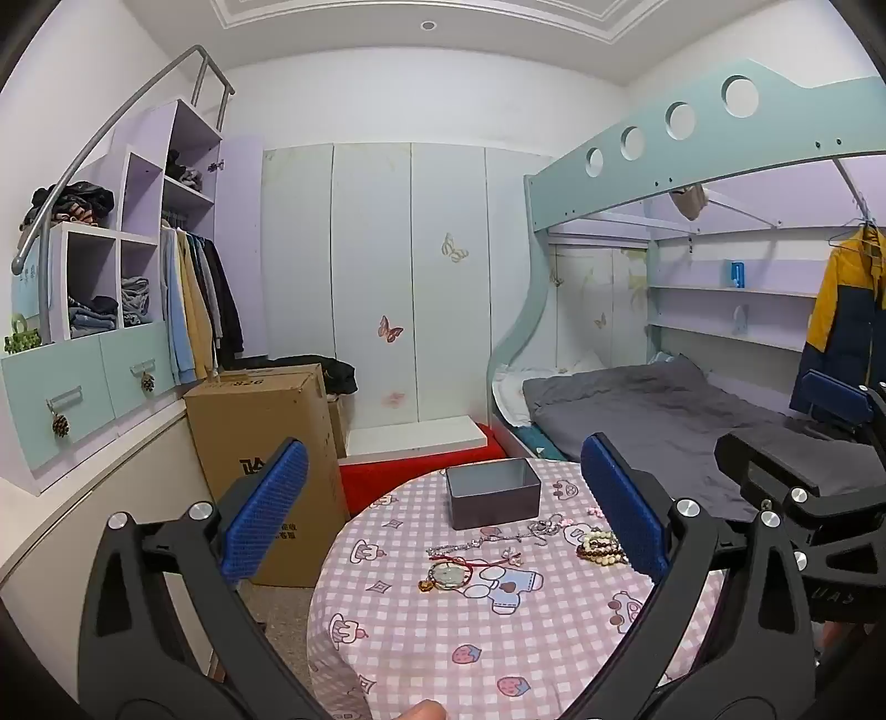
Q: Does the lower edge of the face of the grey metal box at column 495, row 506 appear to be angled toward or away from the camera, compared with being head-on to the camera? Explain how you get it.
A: Normal (right, down, forward): (0.10, 0.21, -0.97)
Result: Away.
